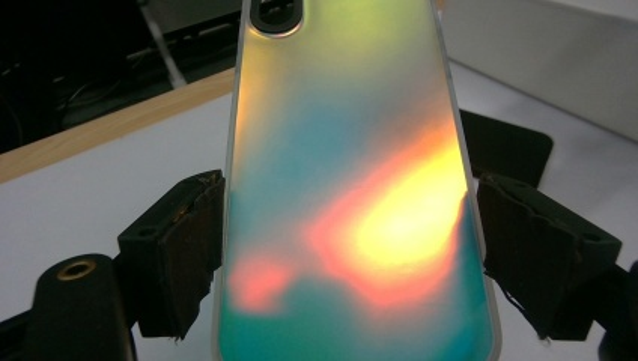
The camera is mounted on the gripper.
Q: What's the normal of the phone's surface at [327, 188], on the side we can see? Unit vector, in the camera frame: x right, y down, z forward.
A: x=-0.02, y=-0.33, z=-0.94
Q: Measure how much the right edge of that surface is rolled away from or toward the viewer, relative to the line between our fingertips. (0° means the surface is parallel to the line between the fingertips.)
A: 1° toward the viewer
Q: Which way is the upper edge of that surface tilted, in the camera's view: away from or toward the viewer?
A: away from the viewer
